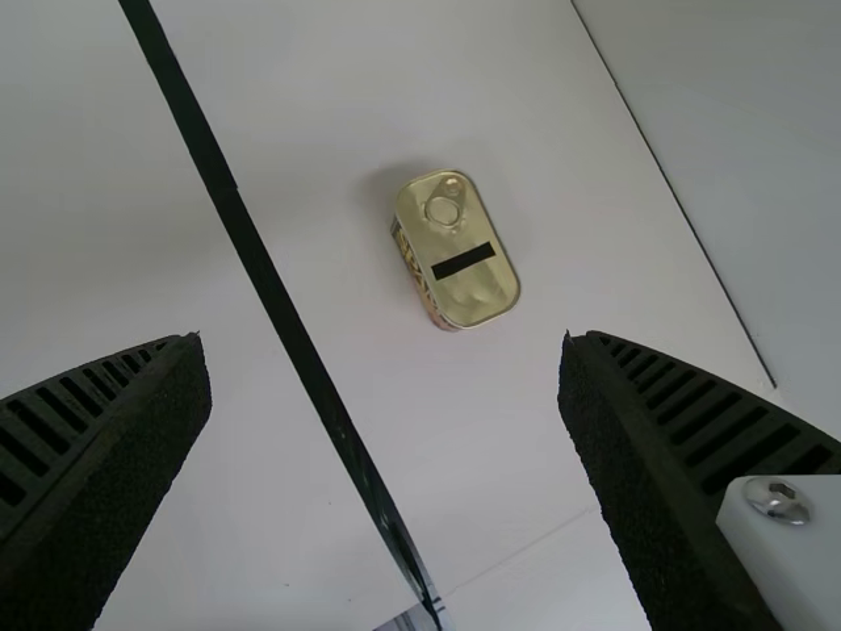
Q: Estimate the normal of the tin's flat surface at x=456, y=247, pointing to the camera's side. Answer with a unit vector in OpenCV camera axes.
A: x=0.14, y=-0.11, z=-0.98
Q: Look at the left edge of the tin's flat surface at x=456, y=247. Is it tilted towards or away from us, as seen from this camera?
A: towards
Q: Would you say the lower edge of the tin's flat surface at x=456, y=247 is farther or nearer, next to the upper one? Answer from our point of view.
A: nearer
